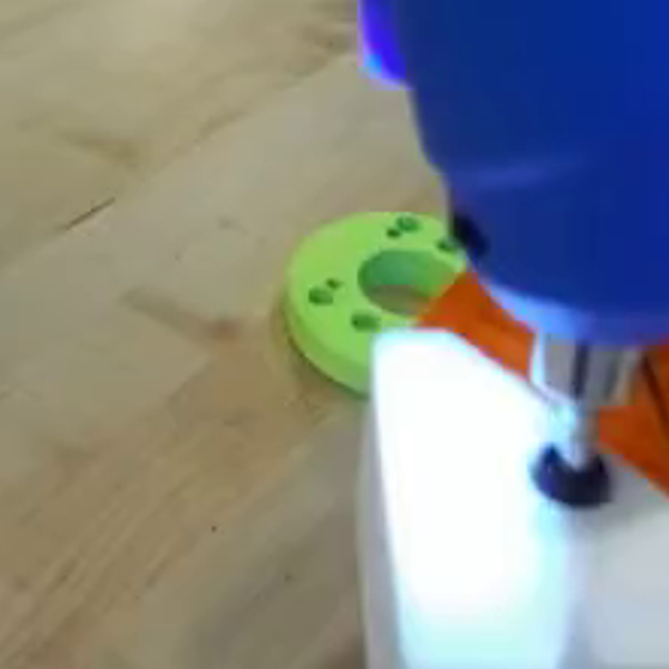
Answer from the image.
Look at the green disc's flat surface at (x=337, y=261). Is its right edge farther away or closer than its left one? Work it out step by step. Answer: Normal (right, down, forward): [0.10, -0.70, -0.70]
Result: farther away
